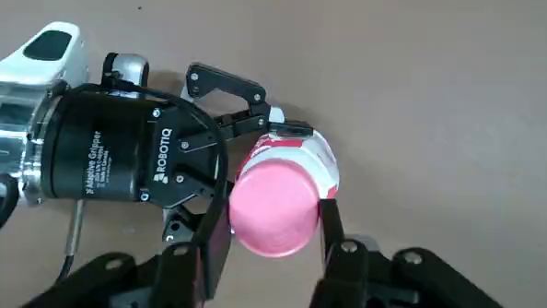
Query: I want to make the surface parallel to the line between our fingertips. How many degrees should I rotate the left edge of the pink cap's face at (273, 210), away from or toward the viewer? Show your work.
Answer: Normal (right, down, forward): (-0.05, 0.16, -0.99)
Line between the fingertips: (1.00, 0.00, -0.07)
Result: Turn it away from the viewer by 1°.
